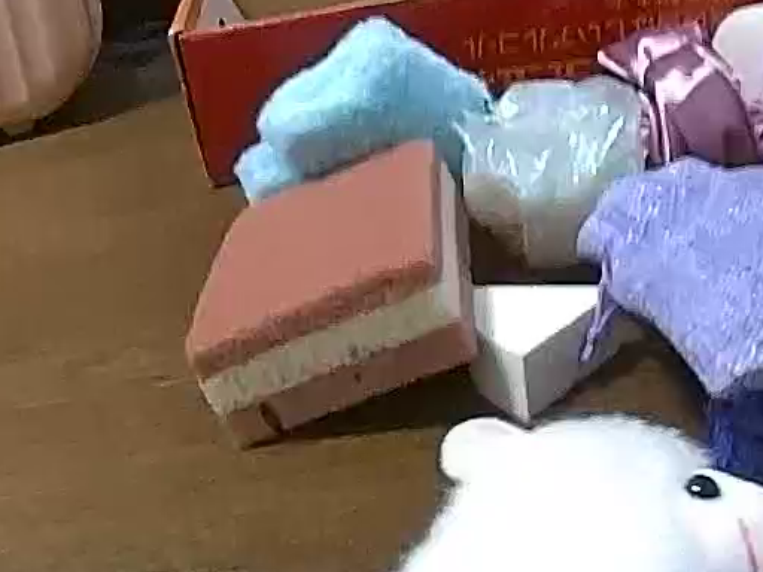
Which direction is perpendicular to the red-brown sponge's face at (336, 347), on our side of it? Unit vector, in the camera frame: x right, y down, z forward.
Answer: x=-0.05, y=0.40, z=-0.91
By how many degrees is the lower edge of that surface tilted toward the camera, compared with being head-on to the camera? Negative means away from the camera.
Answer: -27
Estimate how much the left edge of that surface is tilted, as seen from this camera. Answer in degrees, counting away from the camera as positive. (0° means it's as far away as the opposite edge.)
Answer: 5
